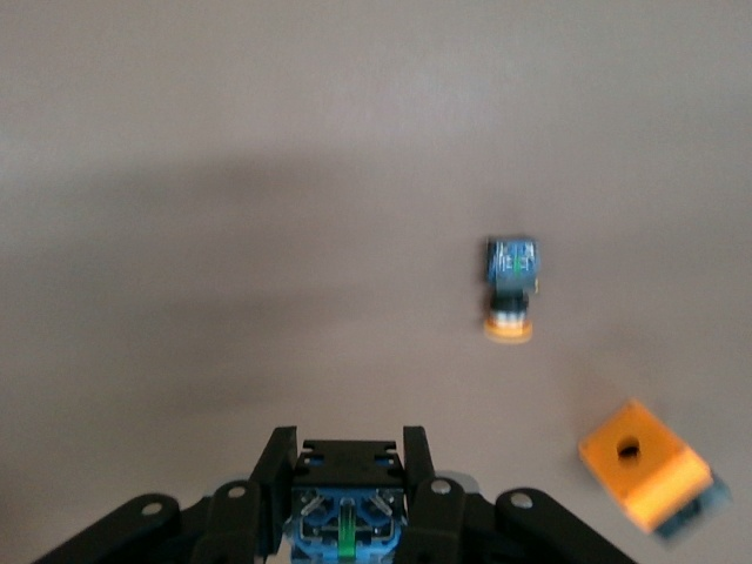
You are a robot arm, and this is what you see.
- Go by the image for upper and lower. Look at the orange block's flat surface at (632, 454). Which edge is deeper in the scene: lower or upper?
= upper
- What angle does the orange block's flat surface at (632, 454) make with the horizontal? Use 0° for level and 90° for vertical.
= 88°
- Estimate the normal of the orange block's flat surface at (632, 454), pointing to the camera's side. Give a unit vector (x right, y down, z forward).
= x=-0.73, y=-0.63, z=-0.29
